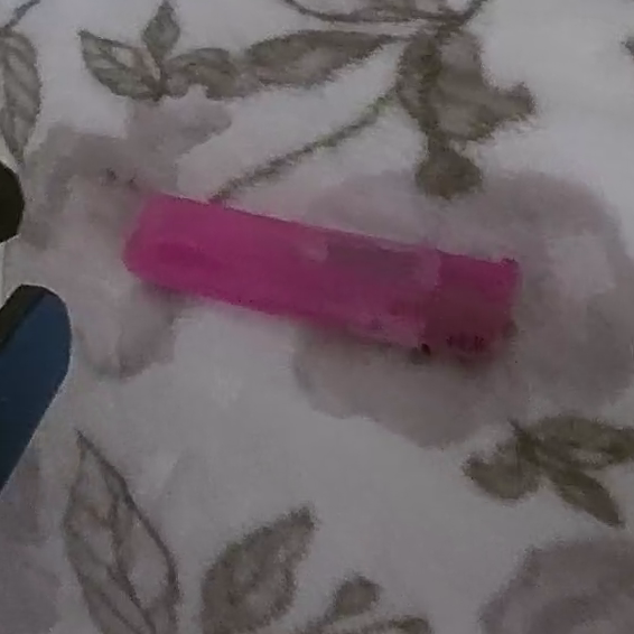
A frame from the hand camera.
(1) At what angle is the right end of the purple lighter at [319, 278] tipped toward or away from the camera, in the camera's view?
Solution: toward by 17°
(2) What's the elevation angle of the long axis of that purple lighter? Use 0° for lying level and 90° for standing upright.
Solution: 1°
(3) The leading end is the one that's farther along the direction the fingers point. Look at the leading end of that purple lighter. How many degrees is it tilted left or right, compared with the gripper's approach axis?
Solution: left by 72°
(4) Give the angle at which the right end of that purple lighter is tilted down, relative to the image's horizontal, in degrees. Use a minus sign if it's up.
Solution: 13
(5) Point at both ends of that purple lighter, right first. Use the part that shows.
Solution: [511, 318] and [129, 228]
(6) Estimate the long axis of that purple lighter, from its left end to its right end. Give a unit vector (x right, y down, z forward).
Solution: (0.94, 0.24, -0.26)
